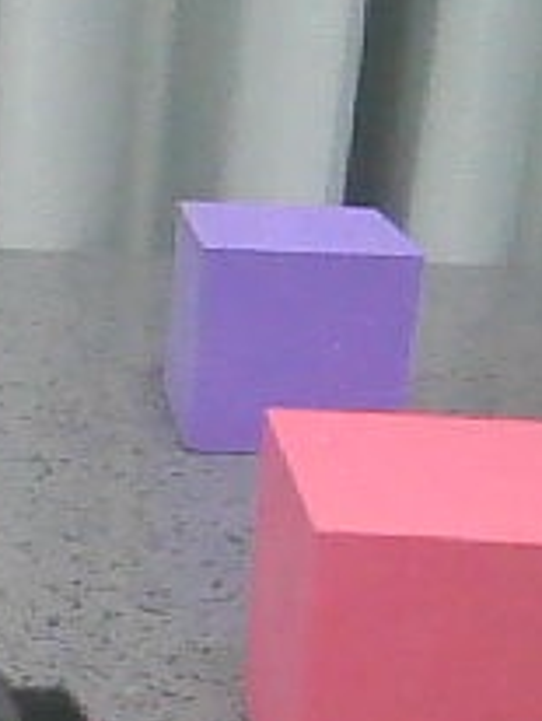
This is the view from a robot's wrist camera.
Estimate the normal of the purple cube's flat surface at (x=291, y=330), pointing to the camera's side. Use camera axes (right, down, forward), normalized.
(0.17, 0.31, -0.94)
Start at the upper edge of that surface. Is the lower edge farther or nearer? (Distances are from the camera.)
Farther
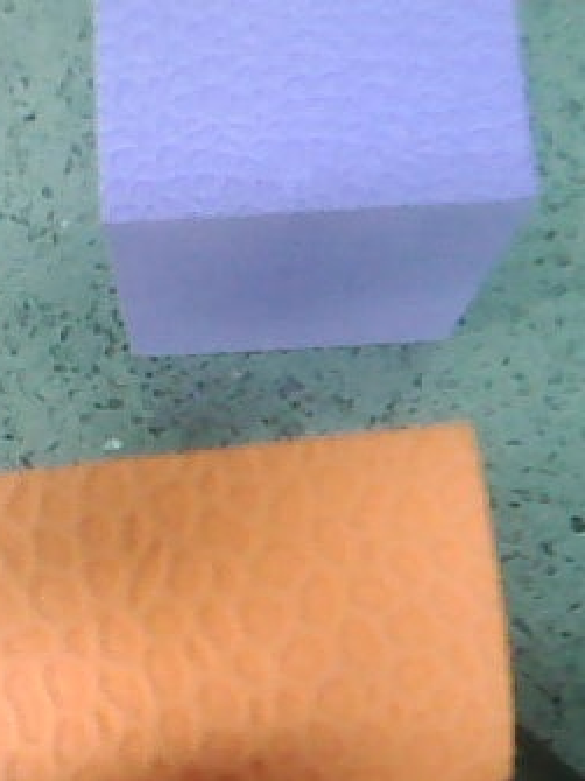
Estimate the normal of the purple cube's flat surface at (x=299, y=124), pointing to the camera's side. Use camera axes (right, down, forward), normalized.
(0.06, -0.30, -0.95)
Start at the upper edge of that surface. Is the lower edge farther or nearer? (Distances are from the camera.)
Nearer
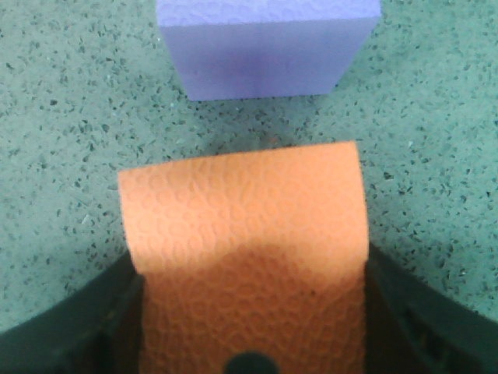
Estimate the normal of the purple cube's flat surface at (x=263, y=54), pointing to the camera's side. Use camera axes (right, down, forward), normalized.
(0.05, 0.99, -0.10)
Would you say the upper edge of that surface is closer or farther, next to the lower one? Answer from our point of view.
Closer
